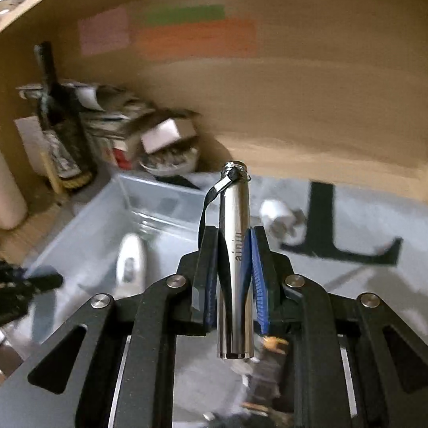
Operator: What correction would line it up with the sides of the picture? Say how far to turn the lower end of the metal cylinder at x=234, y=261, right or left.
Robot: 0°
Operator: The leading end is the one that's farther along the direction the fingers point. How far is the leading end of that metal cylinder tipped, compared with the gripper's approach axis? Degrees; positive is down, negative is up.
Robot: -39
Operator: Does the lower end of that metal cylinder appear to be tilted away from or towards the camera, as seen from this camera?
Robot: Towards the camera
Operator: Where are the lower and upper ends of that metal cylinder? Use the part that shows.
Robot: x=234, y=359 and x=234, y=161
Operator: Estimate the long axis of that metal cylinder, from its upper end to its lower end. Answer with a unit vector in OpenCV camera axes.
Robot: [-0.04, 0.89, -0.45]
